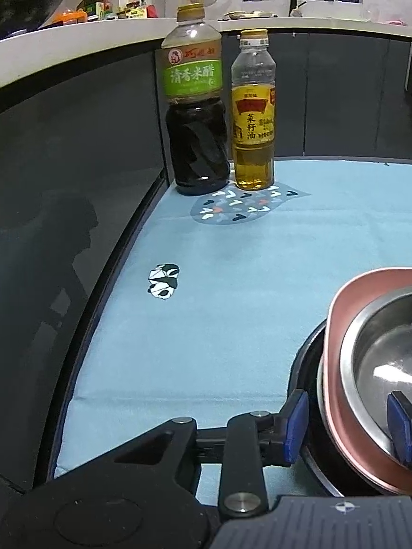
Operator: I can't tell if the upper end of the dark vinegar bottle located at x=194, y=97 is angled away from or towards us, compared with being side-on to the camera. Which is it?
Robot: towards us
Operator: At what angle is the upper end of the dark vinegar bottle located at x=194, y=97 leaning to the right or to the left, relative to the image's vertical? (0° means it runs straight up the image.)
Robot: to the left by 3°
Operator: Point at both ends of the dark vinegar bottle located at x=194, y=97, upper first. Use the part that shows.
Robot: x=193, y=3 and x=203, y=194
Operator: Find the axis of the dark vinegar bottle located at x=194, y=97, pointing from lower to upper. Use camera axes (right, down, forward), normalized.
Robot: [-0.17, -0.76, -0.63]
